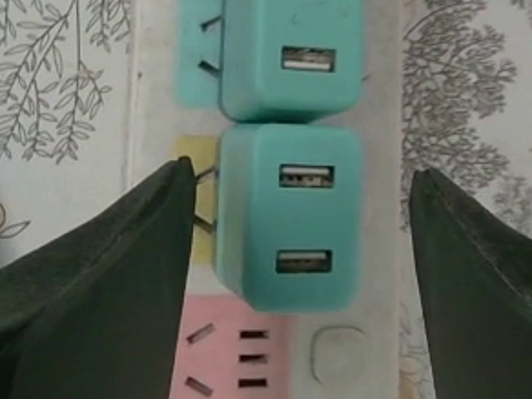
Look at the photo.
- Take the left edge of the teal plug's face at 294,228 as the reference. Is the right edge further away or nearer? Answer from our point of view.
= Further away.
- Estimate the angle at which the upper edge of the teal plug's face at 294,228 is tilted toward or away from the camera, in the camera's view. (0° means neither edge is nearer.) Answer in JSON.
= {"direction": "toward", "degrees": 6}
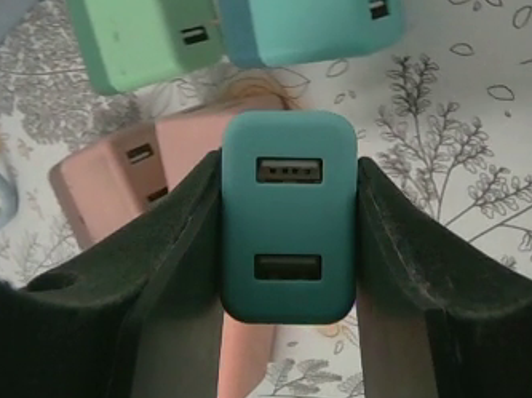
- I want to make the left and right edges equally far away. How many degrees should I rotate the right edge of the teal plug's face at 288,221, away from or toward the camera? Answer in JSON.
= {"turn": "away", "degrees": 3}
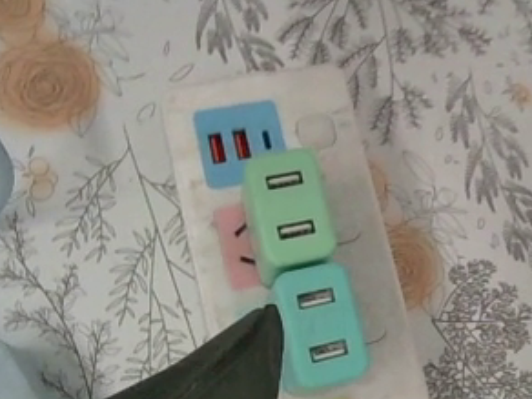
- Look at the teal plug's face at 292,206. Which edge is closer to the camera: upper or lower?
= Lower.
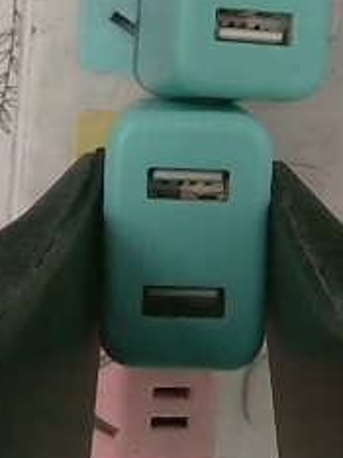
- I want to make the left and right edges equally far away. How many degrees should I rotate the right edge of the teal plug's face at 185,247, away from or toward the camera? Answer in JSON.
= {"turn": "toward", "degrees": 3}
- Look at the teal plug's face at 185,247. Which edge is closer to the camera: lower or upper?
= Upper.
